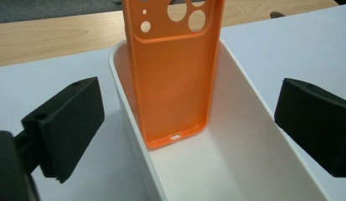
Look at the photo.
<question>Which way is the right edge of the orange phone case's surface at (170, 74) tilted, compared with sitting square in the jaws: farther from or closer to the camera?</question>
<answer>Farther</answer>
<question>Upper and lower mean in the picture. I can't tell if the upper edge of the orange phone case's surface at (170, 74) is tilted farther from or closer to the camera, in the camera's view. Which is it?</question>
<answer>Closer</answer>
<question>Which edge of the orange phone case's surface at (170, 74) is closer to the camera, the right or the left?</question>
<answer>Left</answer>
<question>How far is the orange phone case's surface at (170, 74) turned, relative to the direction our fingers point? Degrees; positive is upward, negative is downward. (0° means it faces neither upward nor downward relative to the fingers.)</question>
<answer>-17</answer>
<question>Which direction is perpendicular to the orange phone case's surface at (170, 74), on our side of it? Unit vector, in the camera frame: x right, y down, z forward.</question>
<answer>x=0.38, y=0.52, z=-0.77</answer>
